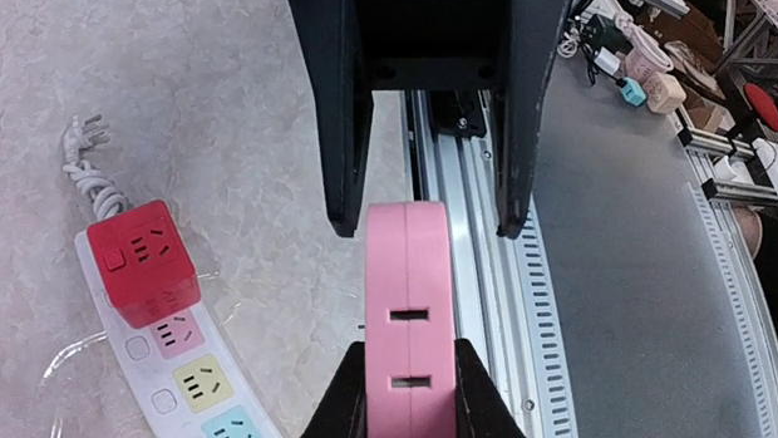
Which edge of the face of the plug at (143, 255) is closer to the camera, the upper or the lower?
The lower edge.

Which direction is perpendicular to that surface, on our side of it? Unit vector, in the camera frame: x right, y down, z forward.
x=0.32, y=-0.42, z=-0.85

